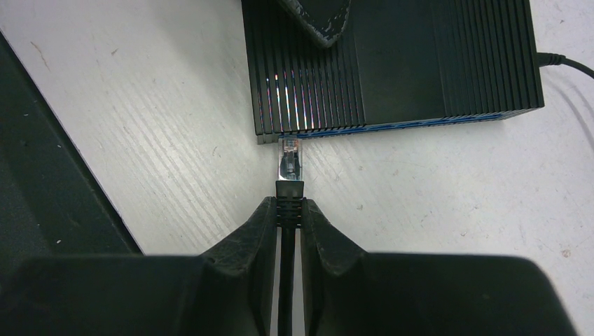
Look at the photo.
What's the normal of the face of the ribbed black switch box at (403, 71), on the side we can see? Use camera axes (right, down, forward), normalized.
(0.06, -0.02, -1.00)
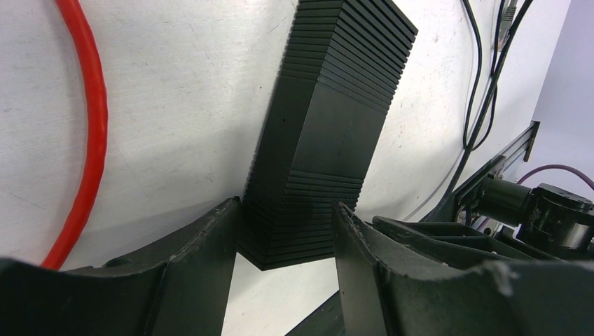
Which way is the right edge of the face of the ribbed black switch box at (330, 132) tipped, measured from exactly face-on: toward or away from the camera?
away
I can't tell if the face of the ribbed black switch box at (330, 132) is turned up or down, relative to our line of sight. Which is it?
down
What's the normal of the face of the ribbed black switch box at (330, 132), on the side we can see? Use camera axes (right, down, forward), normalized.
(0.63, 0.29, -0.73)
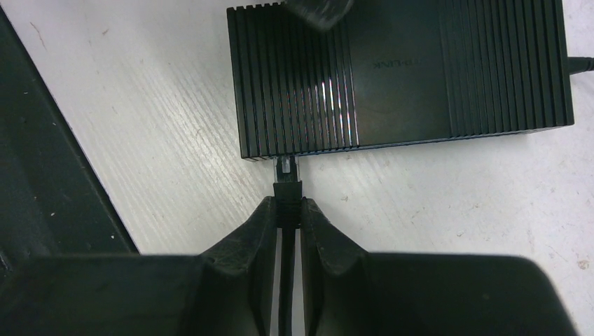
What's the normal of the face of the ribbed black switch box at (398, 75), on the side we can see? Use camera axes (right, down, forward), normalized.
(-0.06, 0.03, -1.00)
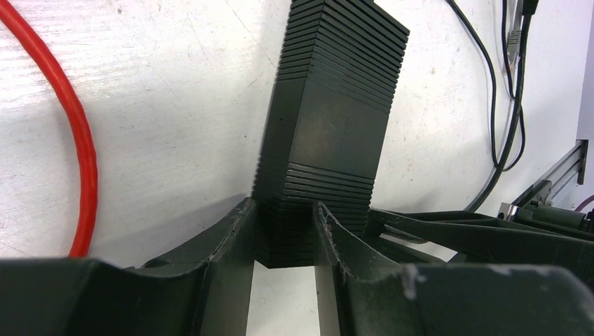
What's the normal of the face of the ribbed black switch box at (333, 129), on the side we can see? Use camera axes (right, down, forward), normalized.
(0.55, 0.17, -0.82)
